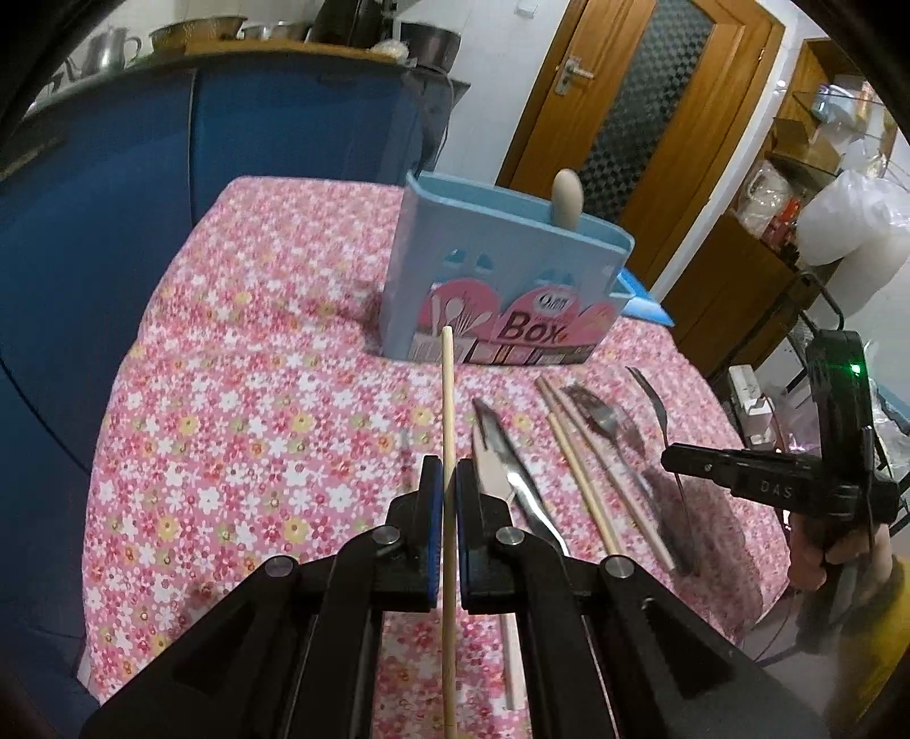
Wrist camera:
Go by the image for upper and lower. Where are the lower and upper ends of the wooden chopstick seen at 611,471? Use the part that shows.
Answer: 671,571 and 544,373
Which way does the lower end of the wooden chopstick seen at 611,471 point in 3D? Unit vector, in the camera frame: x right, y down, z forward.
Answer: [0.45, 0.74, -0.50]
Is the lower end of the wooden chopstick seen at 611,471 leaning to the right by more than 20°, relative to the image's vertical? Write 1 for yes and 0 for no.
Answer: 1
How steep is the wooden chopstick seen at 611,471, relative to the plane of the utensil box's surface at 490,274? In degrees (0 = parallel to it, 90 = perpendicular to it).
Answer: 71°
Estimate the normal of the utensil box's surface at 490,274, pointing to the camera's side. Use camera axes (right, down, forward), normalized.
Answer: [0.17, 0.72, -0.68]
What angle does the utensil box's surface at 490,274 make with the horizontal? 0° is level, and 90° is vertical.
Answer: 87°
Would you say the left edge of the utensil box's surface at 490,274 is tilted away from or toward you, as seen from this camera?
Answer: toward
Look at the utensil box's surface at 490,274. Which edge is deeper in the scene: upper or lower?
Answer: lower
